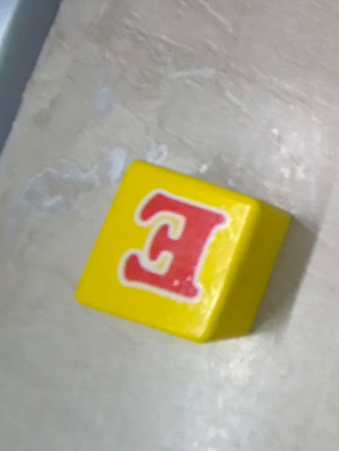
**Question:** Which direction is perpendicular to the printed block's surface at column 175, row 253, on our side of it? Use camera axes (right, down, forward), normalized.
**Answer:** [-0.49, -0.14, -0.86]

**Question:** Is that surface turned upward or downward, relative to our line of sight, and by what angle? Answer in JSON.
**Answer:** {"direction": "up", "degrees": 6}

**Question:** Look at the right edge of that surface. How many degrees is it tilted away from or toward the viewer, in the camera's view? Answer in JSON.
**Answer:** {"direction": "toward", "degrees": 29}

